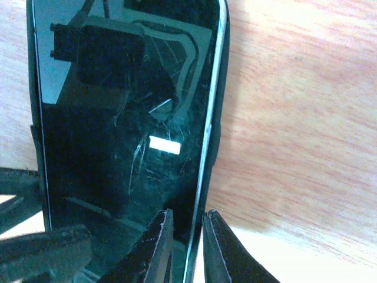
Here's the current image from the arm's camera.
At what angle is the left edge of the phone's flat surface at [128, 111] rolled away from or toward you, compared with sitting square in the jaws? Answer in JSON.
{"direction": "away", "degrees": 14}

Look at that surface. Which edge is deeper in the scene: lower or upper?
The lower edge.

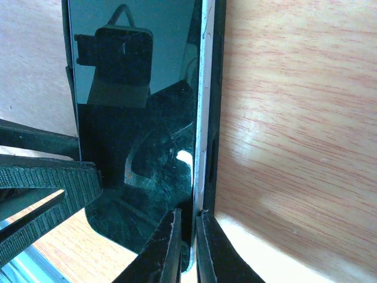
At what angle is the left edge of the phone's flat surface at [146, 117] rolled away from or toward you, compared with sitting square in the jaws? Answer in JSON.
{"direction": "away", "degrees": 27}

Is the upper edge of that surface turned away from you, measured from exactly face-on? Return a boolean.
False

